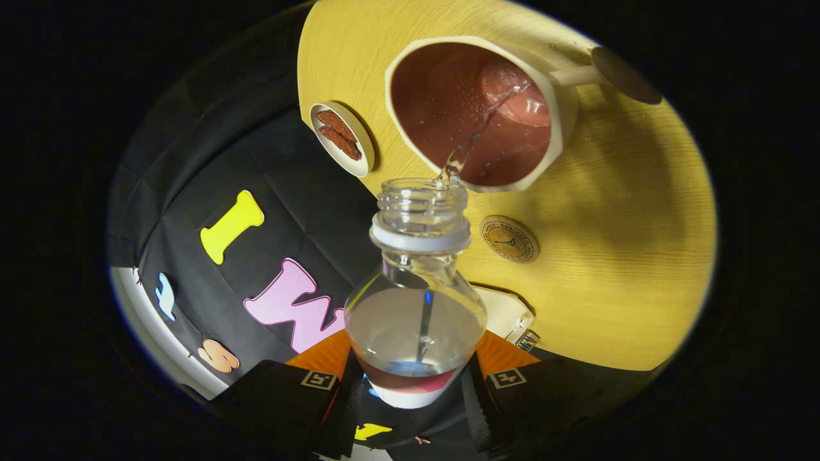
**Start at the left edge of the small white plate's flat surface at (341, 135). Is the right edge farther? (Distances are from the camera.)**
no

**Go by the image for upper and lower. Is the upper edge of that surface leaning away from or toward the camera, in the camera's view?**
toward

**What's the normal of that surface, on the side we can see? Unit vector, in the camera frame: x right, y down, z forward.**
(-0.65, 0.68, -0.34)

